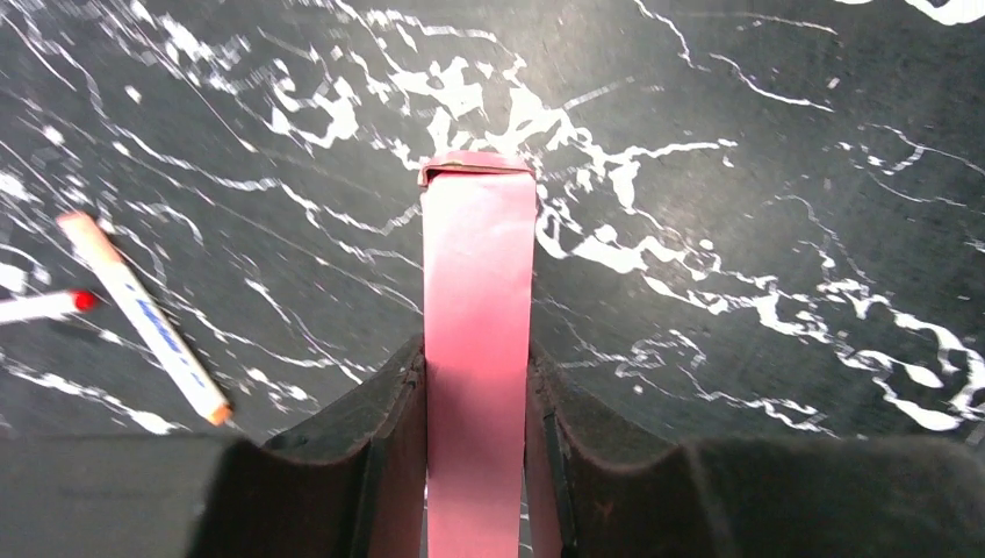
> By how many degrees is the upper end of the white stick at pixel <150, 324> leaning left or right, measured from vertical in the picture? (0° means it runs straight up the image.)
36 degrees left
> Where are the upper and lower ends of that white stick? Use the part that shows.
<70, 213> and <222, 423>
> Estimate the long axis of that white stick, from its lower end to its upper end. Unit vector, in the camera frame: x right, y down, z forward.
(-0.56, -0.83, -0.07)
